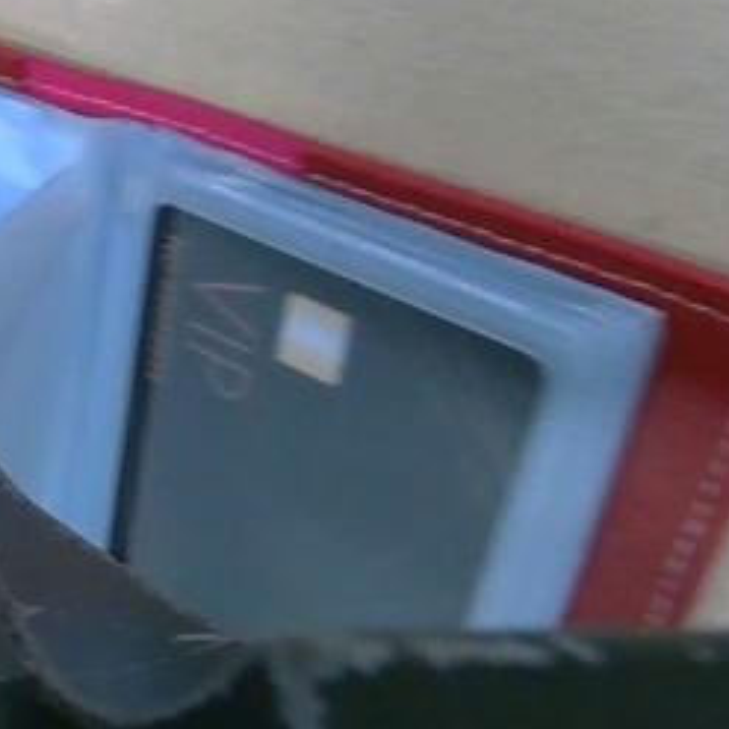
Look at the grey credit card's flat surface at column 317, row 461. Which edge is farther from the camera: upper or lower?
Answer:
Lower
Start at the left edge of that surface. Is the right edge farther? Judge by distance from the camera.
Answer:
Nope
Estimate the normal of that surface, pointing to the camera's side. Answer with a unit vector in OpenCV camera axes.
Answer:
[-0.39, 0.41, -0.82]
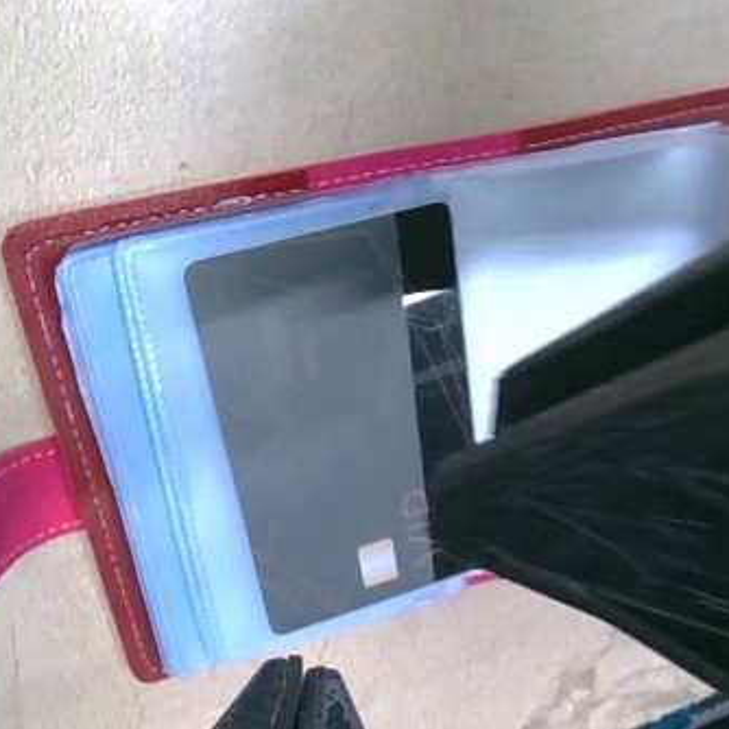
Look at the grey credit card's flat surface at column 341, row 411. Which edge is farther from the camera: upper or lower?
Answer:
Lower
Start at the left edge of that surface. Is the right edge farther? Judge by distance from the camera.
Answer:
Yep
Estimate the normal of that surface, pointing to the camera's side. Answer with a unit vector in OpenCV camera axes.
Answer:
[0.37, 0.27, -0.89]
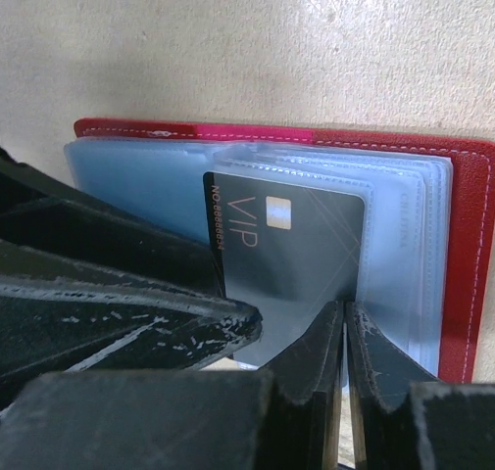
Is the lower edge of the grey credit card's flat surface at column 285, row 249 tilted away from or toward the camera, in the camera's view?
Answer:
Away
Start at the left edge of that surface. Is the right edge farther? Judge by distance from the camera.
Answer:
Nope
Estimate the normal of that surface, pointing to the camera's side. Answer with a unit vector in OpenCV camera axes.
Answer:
[-0.48, 0.43, -0.77]
